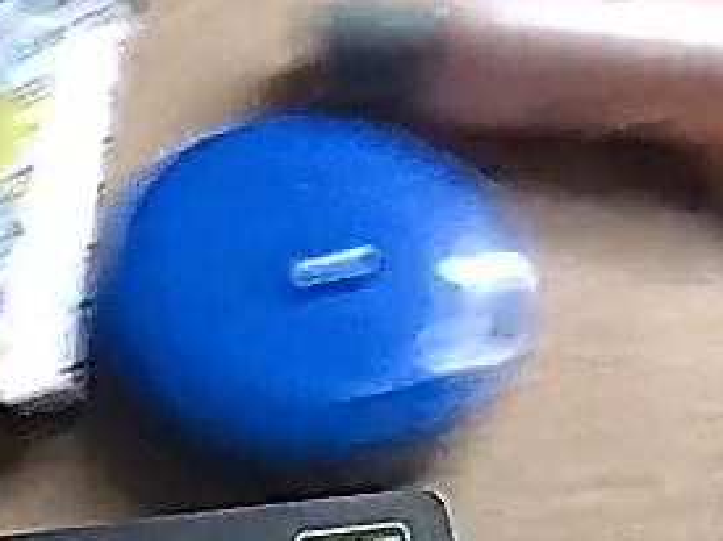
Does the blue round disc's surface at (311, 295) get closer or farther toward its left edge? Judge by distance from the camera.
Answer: closer
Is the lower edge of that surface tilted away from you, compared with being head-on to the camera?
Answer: no
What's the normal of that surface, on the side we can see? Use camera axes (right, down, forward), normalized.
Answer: x=0.17, y=-0.59, z=-0.79
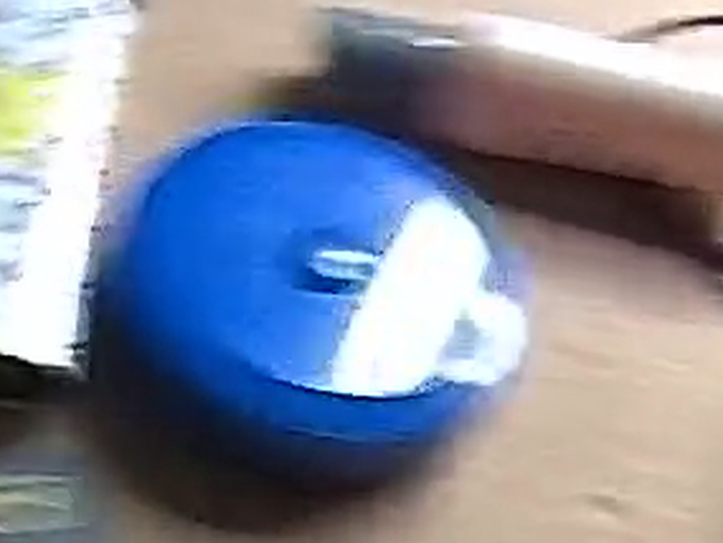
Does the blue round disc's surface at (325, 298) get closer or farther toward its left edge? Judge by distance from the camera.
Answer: closer
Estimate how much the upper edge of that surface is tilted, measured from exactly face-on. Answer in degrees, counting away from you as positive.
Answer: 38
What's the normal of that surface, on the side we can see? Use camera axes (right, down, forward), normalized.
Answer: x=0.29, y=-0.60, z=-0.75
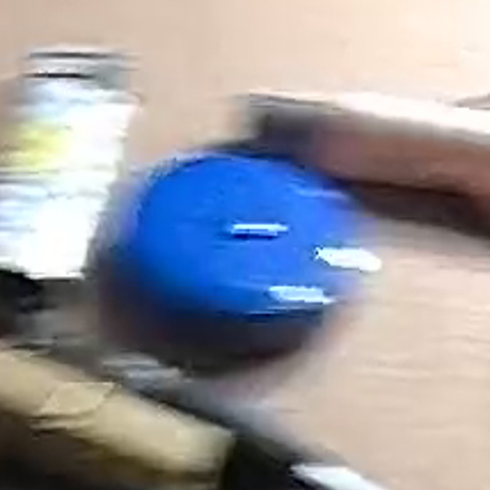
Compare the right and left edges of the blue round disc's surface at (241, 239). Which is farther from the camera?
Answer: right
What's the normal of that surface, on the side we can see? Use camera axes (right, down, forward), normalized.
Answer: x=0.21, y=-0.73, z=-0.65
